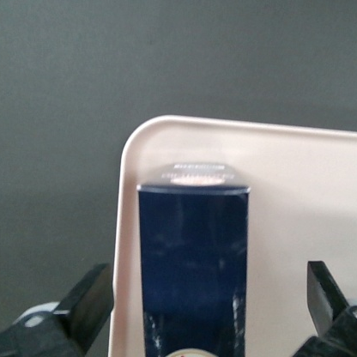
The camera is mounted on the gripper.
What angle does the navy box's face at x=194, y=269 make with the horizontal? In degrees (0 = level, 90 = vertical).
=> 5 degrees
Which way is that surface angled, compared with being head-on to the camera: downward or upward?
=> down
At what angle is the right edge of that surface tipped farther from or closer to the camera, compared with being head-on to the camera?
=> 4 degrees closer
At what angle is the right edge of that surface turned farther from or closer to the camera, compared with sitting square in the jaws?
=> 2 degrees farther
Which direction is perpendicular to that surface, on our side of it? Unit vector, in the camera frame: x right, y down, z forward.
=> [-0.12, 0.19, -0.97]
